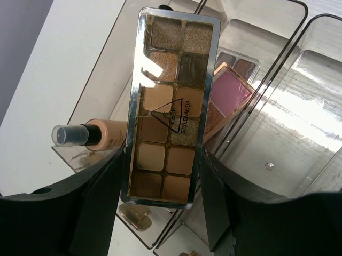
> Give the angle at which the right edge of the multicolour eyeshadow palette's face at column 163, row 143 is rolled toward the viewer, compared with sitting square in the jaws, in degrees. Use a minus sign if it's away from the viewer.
0
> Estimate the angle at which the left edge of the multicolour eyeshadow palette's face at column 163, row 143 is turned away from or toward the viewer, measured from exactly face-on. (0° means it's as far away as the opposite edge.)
away from the viewer by 2 degrees
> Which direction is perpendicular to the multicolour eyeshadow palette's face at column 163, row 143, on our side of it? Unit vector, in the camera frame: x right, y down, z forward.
(0.00, 0.04, -1.00)
